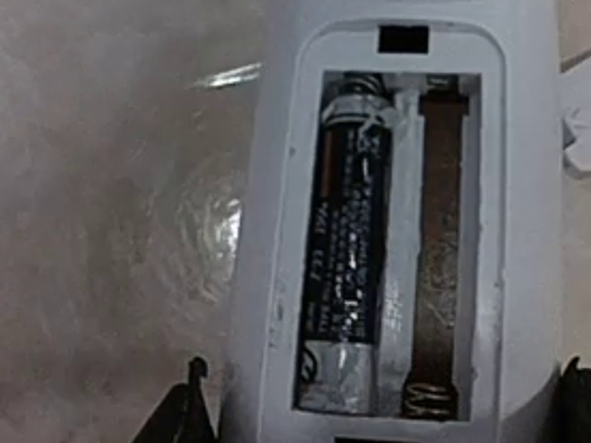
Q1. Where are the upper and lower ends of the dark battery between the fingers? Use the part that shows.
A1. (363, 74) and (329, 412)

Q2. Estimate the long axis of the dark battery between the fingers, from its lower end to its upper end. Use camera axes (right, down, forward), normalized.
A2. x=0.12, y=-0.97, z=0.20

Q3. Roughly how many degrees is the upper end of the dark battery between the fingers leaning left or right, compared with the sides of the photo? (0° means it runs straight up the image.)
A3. 6° right

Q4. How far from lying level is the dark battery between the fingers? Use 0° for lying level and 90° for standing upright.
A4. 3°

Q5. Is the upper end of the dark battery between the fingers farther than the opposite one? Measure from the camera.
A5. yes

